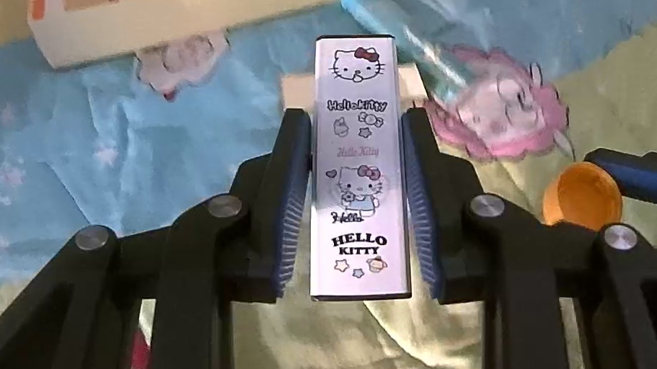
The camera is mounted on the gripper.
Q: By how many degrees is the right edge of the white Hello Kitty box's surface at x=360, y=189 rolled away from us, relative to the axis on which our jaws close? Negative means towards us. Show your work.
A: Normal (right, down, forward): [-0.02, -0.17, -0.99]
Line between the fingertips: [1.00, 0.01, -0.05]
Result: 2
